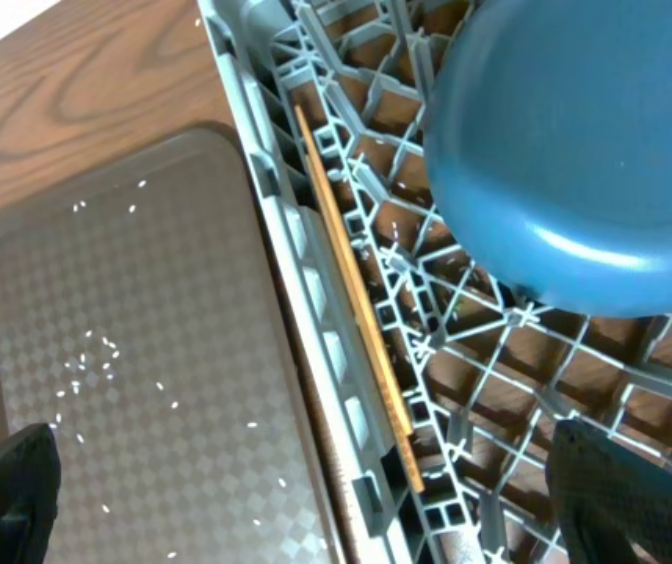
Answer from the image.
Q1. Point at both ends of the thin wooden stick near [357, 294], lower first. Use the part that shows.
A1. [423, 490] and [295, 106]

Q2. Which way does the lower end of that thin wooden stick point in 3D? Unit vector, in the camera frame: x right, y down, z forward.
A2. [0.31, 0.94, -0.17]

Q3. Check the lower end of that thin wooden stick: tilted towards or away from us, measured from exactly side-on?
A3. towards

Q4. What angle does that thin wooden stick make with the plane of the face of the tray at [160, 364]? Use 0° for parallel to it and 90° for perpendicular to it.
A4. 1°

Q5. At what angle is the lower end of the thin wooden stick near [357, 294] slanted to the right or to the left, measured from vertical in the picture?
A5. right by 18°

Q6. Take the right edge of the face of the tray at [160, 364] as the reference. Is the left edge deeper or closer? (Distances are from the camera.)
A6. deeper

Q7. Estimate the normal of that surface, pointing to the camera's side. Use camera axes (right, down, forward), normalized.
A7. [-0.26, -0.07, -0.96]

